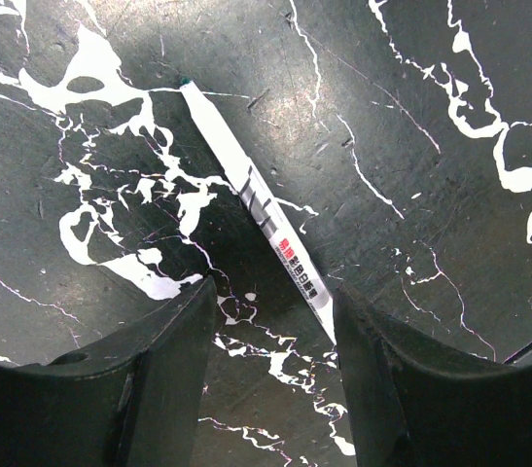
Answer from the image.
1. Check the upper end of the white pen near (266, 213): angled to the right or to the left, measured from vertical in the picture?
Left
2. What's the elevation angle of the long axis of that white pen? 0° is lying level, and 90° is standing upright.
1°
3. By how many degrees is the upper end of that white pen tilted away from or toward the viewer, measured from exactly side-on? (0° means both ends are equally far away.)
28° toward
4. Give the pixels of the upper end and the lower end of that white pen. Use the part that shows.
(186, 83) and (343, 337)
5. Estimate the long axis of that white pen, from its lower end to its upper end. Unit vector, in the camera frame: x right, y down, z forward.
x=-0.48, y=-0.75, z=-0.44
